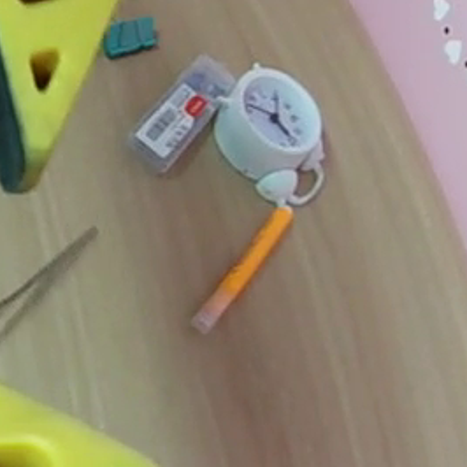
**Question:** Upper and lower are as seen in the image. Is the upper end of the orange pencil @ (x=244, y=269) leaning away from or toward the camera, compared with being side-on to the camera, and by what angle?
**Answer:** 36 degrees away.

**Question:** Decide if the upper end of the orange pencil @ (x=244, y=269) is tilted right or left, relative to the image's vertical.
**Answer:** Right.

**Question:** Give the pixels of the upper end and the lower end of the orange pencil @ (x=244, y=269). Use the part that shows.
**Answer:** (x=289, y=207) and (x=197, y=330)

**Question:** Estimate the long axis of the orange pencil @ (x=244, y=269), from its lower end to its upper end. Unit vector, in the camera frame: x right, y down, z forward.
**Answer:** (0.49, -0.62, 0.61)

